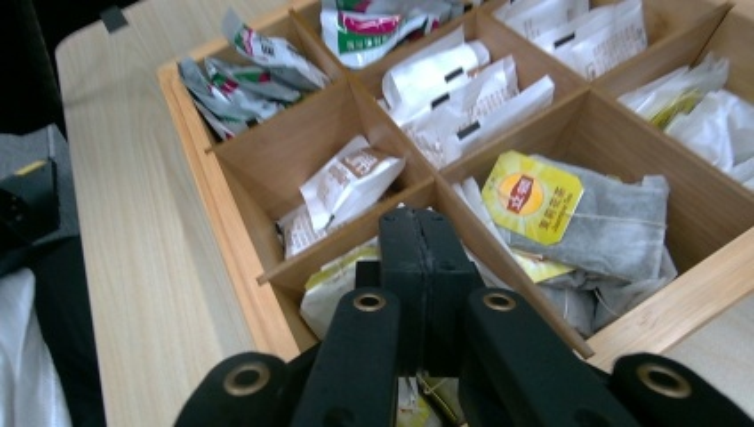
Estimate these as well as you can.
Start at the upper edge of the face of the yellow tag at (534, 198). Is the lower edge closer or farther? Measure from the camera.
closer
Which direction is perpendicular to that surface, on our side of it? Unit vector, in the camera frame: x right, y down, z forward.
[-0.18, -0.21, -0.96]
